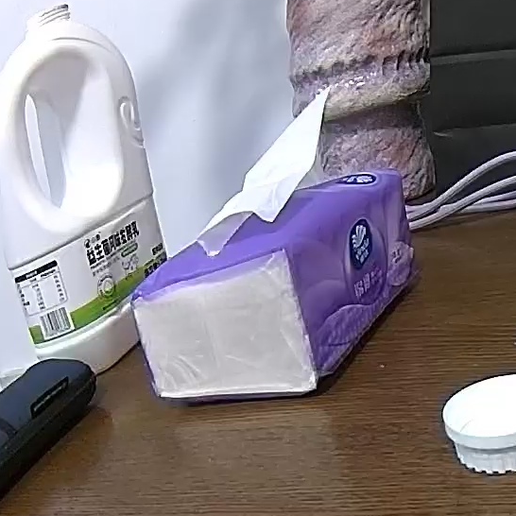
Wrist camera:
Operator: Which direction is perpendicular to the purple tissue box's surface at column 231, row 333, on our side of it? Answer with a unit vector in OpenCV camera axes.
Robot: x=-0.51, y=0.33, z=-0.80
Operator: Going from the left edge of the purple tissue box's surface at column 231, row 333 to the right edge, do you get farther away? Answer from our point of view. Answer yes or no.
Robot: No.
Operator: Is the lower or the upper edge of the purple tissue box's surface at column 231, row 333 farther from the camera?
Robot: Lower.
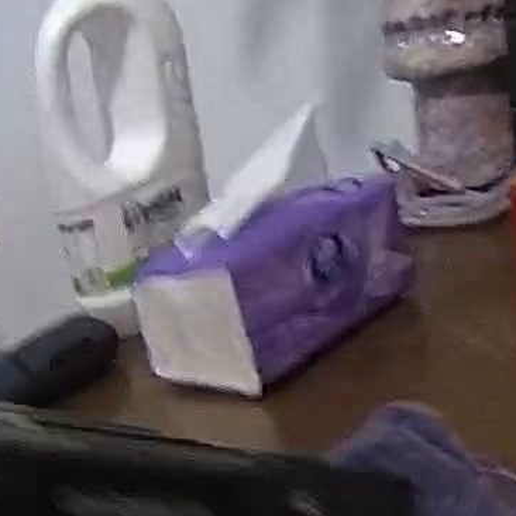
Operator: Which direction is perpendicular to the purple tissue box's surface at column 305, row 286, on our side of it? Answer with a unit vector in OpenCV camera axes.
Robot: x=0.63, y=-0.04, z=-0.77
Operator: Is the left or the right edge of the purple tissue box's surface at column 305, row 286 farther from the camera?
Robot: Right.
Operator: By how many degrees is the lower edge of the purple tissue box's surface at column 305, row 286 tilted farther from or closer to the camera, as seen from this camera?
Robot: Closer by 2 degrees.
